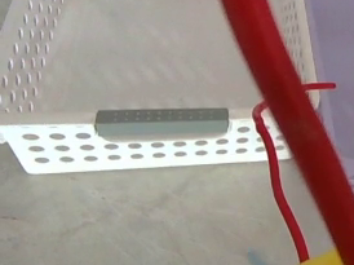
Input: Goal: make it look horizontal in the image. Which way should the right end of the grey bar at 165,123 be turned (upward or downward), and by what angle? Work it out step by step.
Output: Ends: right 228,121; left 95,126
Result: Turn it 2° downward
